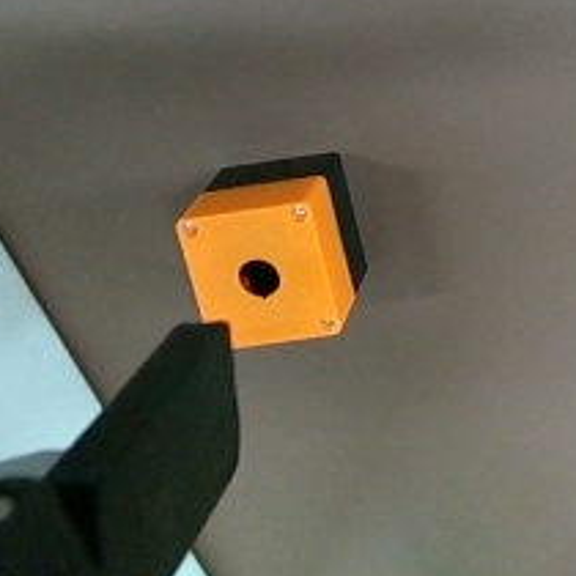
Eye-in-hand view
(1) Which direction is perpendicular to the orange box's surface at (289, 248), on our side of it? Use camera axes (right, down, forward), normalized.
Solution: [-0.25, 0.49, -0.83]
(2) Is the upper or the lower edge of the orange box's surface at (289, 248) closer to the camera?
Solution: The upper edge
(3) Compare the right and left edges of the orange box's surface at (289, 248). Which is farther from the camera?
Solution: The left edge
